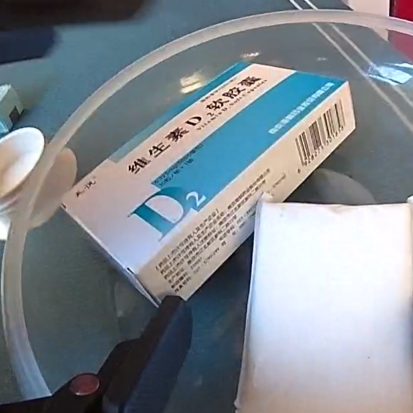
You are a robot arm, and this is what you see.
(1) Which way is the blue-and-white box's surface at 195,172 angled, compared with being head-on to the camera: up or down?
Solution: up
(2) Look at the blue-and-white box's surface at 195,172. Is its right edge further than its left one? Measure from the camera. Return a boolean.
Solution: false
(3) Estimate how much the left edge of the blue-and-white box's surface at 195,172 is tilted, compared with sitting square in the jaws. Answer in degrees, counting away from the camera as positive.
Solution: 7
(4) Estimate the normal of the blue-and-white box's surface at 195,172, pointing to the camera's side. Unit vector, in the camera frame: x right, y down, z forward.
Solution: [-0.28, -0.65, -0.71]
